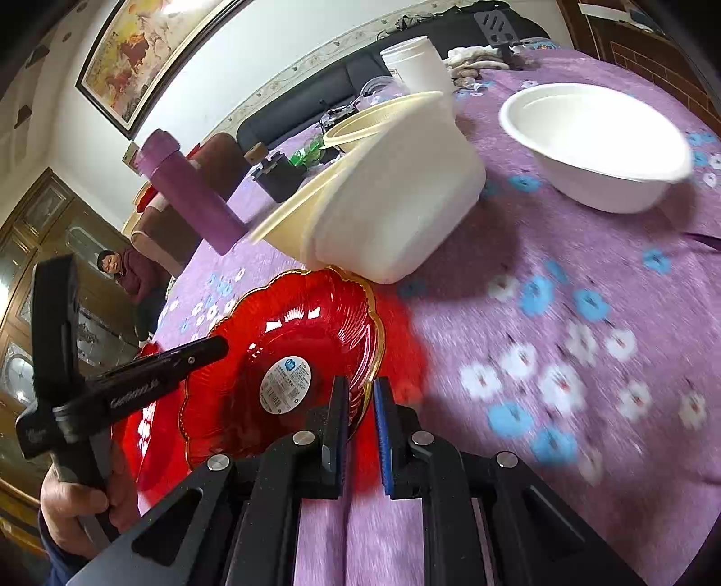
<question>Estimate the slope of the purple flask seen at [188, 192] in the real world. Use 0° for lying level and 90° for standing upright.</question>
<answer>82 degrees</answer>
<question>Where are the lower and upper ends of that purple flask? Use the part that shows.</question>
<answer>[234, 245] and [145, 139]</answer>
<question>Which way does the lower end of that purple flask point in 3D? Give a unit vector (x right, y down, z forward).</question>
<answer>x=0.46, y=0.64, z=0.62</answer>
